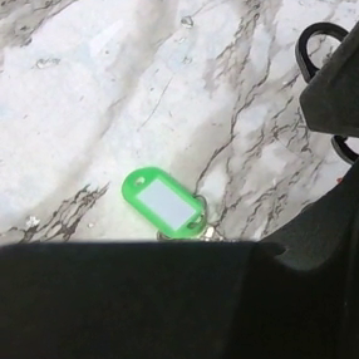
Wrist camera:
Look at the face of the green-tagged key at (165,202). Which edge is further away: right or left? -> The left edge
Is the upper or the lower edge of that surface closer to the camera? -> The lower edge
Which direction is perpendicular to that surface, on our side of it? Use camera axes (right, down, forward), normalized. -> (-0.23, -0.41, -0.88)
